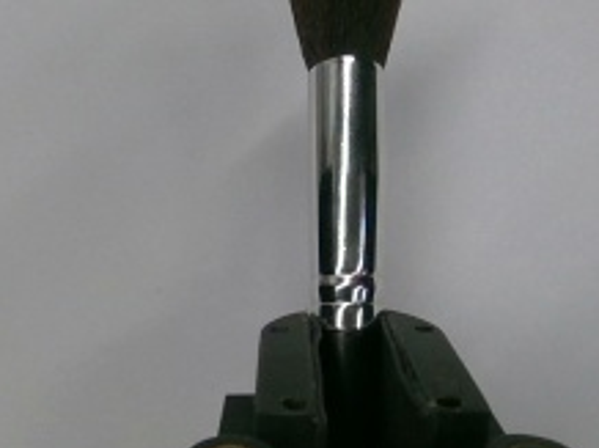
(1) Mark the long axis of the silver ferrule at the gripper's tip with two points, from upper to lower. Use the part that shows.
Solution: (345, 56) and (348, 328)
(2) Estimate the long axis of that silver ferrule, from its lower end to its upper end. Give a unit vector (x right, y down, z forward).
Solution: x=-0.01, y=-0.99, z=0.15
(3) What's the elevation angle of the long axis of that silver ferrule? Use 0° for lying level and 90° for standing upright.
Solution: 11°.
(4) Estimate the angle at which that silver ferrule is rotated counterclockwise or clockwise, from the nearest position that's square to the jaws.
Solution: 1° counterclockwise.
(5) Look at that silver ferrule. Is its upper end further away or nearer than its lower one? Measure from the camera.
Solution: Further away.
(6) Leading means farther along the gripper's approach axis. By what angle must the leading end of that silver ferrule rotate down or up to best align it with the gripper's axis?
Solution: Turn it 74° down.
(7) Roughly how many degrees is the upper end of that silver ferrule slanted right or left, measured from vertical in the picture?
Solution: 1° left.
